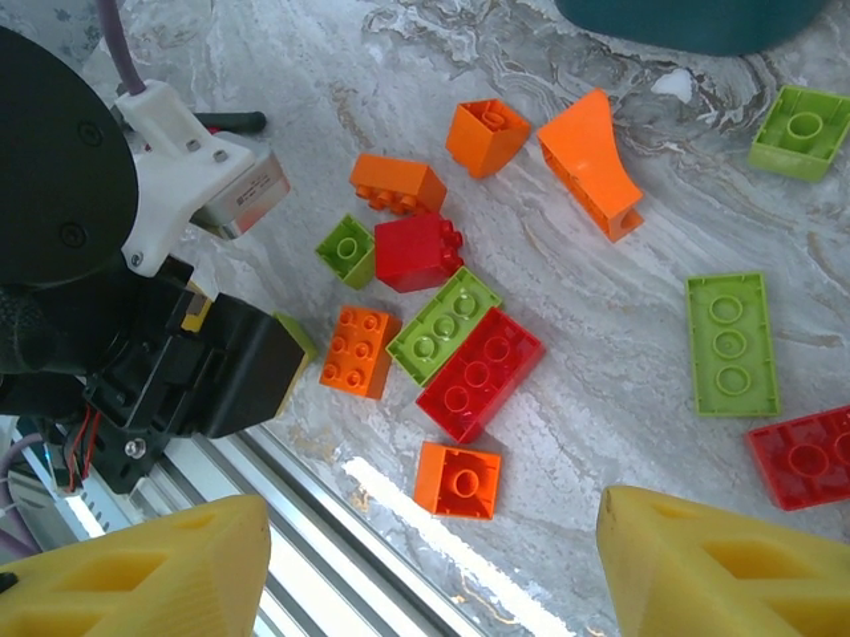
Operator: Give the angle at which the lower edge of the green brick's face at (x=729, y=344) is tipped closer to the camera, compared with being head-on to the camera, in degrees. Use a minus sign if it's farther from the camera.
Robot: 11
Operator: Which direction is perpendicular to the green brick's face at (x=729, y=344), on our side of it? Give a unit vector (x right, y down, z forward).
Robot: x=-0.41, y=-0.24, z=-0.88
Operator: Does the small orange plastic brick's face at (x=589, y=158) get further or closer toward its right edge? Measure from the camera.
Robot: Closer.
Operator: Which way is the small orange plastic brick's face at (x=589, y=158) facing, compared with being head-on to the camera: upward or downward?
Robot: Up.
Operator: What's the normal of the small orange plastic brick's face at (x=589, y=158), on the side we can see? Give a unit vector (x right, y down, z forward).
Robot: x=-0.39, y=-0.23, z=-0.89
